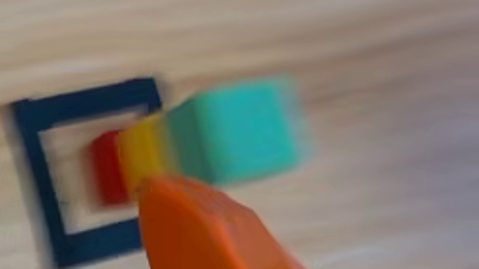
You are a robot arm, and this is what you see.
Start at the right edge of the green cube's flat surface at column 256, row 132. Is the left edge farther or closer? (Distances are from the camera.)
Closer.
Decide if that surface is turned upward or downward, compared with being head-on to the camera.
Up.
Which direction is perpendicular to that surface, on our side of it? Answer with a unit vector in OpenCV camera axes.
x=0.52, y=-0.20, z=-0.83
